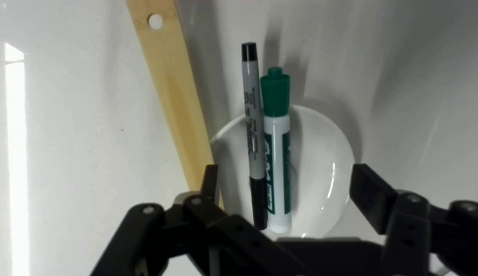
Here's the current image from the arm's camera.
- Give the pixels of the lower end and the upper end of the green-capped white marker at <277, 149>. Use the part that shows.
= <281, 232> and <274, 67>
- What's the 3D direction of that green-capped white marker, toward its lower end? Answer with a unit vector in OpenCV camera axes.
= [0.08, 0.94, 0.32]
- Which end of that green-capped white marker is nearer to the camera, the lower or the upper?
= upper
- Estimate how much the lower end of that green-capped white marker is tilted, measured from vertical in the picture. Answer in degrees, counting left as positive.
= -2
